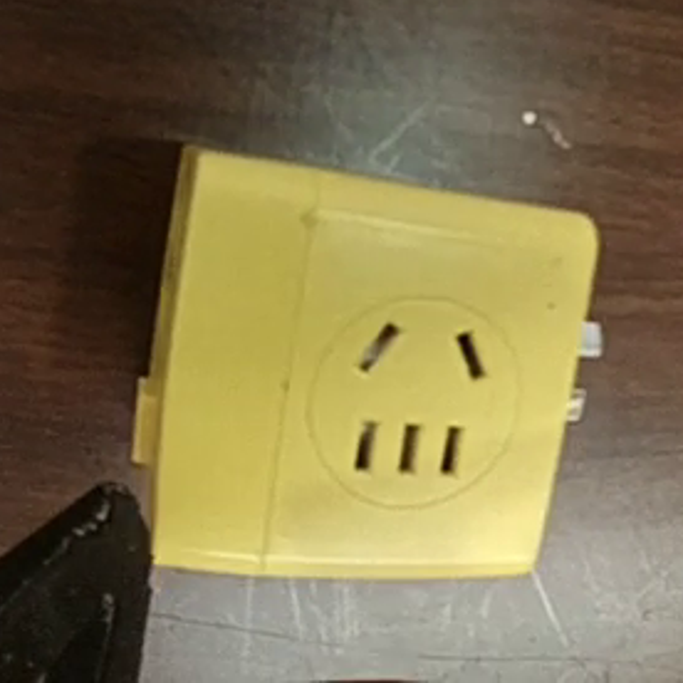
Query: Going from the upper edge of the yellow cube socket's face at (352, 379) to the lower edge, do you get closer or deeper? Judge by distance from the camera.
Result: Deeper.
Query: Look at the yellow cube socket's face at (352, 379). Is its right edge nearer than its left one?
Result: No.
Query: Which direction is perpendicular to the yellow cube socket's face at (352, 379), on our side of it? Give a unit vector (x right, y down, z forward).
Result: x=0.22, y=0.24, z=-0.95
